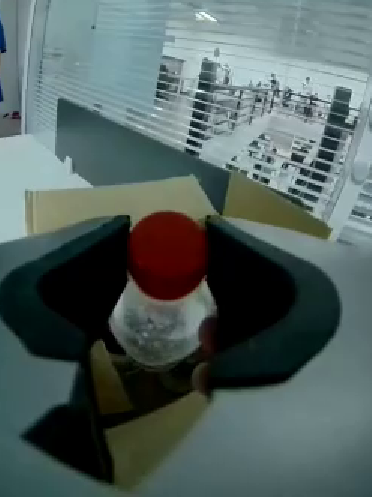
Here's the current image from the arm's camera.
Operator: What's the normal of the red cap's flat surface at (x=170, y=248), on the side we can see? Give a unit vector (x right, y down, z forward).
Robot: [0.17, -0.17, -0.97]
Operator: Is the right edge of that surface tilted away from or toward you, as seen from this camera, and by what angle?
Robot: Away by 7 deg.
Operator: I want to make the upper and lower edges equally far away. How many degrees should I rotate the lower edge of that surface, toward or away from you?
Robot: Turn it away from me by 10 deg.
